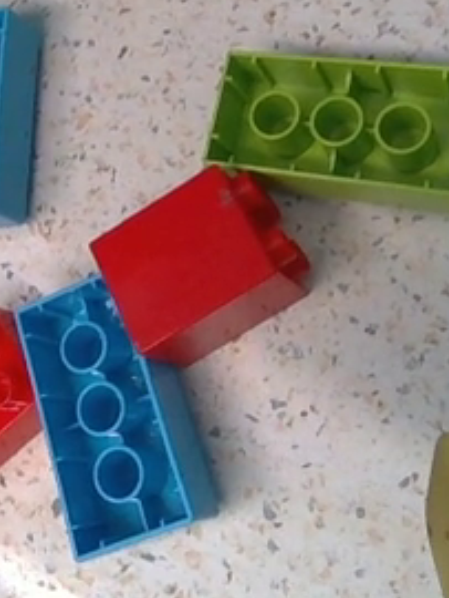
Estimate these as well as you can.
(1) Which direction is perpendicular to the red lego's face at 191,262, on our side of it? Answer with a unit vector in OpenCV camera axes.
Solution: (-0.31, -0.15, -0.94)
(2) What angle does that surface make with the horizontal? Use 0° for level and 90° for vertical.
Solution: 1 degree
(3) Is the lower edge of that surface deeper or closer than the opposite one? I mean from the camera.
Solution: closer
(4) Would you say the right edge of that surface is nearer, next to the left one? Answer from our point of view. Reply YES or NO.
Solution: YES
